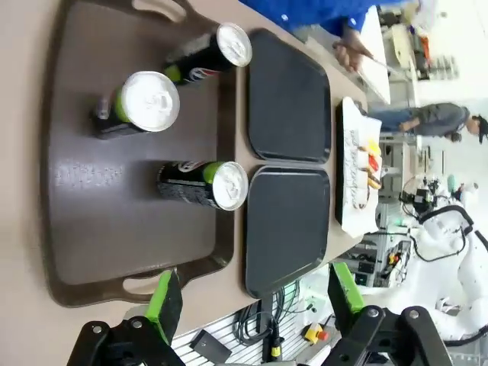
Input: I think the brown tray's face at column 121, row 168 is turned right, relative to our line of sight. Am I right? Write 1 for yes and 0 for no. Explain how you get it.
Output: Normal (right, down, forward): x=0.74, y=0.05, z=-0.67
Result: 1
